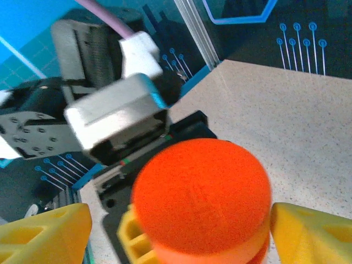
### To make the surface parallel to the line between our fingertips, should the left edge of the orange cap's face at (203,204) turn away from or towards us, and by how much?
Turn it 8° towards us.

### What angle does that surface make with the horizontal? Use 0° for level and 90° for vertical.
20°.

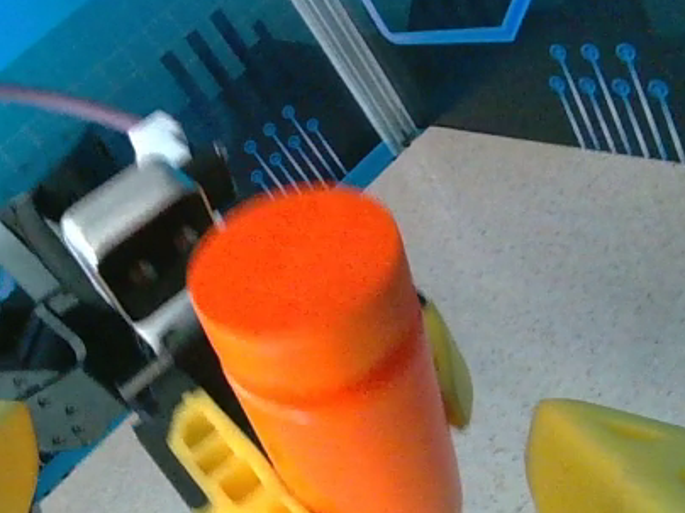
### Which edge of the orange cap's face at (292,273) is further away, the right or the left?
The left edge.

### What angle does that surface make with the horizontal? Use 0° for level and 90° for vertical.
21°.

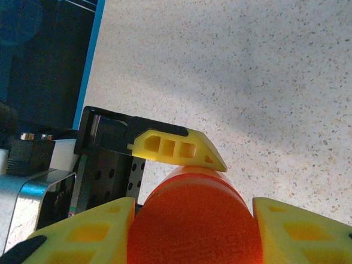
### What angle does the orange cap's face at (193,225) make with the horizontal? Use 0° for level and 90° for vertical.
44°.

